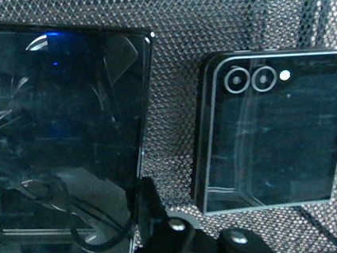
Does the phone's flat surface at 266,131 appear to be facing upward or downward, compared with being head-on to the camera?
down
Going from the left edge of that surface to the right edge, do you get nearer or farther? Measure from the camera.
farther
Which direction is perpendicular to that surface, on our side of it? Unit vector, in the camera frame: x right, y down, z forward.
x=0.35, y=0.39, z=-0.85
